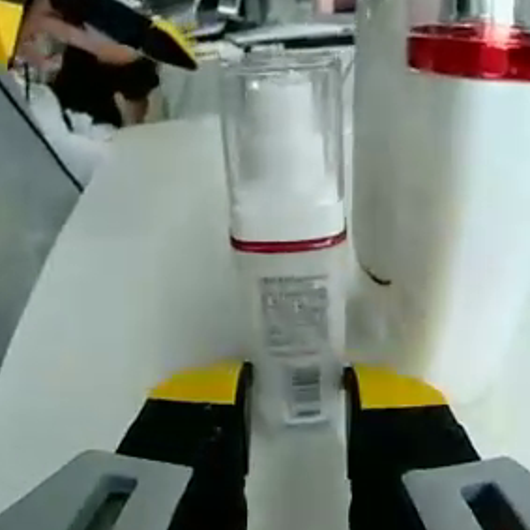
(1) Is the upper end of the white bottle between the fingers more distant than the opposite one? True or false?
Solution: false
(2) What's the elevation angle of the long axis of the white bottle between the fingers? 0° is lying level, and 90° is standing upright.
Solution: 84°
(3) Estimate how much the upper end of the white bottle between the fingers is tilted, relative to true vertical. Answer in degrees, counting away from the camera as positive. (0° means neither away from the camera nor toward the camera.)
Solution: 6
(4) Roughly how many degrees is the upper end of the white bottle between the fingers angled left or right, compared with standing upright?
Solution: 0°
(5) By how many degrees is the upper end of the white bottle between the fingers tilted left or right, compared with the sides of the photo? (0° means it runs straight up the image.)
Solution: left by 4°
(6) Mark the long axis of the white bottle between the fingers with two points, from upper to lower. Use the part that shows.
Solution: (276, 54) and (303, 424)
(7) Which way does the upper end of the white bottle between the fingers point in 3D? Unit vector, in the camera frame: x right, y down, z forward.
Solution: [-0.09, -0.88, -0.46]
